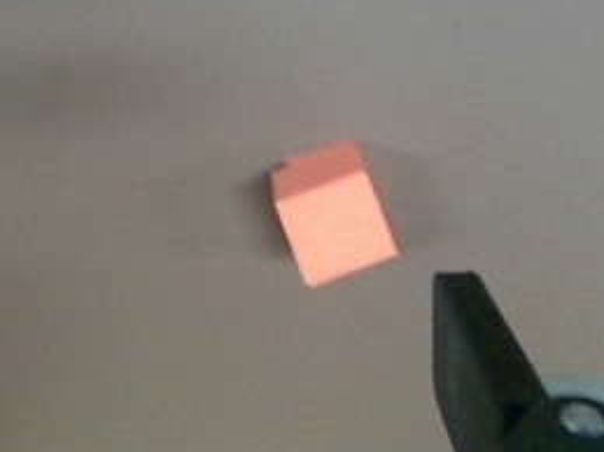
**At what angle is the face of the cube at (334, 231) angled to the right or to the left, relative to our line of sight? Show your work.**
Normal (right, down, forward): x=0.09, y=0.40, z=-0.91
Result: 8° to the right

